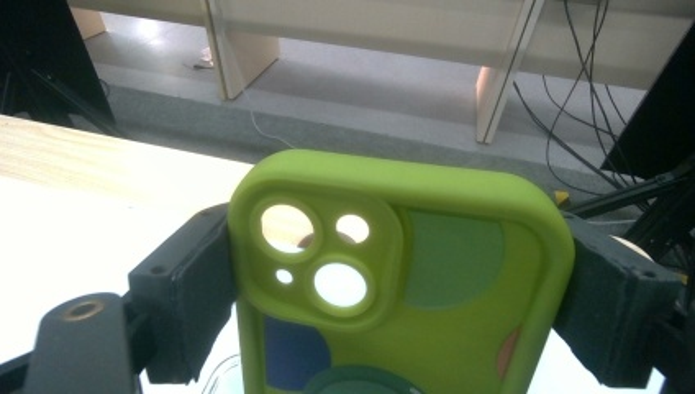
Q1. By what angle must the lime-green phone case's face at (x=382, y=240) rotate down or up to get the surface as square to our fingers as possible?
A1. Turn it 2 deg up.

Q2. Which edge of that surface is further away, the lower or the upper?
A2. Lower.

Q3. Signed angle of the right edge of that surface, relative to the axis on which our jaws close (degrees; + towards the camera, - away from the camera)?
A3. 8

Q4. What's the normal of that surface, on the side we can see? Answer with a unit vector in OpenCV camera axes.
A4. x=-0.13, y=0.34, z=-0.93

